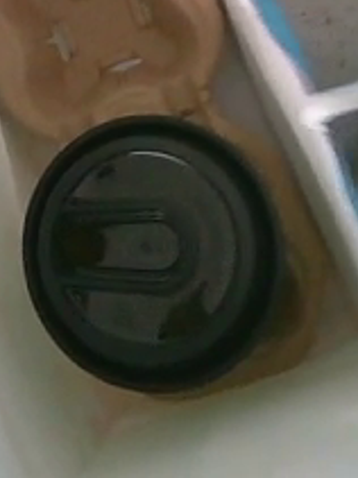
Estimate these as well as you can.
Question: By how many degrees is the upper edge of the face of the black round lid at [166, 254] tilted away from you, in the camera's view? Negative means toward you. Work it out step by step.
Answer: Normal (right, down, forward): x=-0.12, y=0.06, z=-0.99
Result: -4

